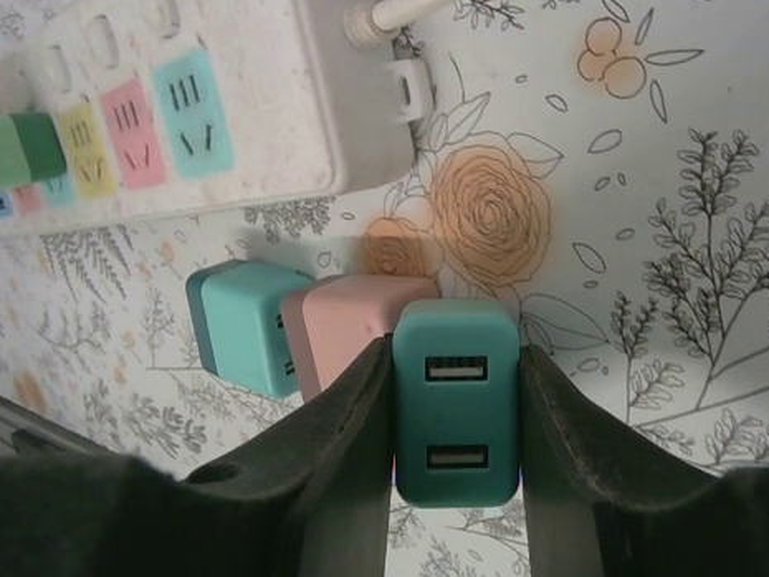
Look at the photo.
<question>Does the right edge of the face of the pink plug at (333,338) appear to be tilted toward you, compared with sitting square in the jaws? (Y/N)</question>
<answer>Y</answer>
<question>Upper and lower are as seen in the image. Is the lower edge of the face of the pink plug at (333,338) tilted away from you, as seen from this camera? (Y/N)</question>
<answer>Y</answer>
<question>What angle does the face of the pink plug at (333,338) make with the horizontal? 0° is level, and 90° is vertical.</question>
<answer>3°</answer>
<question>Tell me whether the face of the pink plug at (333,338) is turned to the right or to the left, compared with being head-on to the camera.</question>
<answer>Left</answer>
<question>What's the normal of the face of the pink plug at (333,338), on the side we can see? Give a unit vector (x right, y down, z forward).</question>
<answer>x=-0.73, y=0.27, z=-0.62</answer>
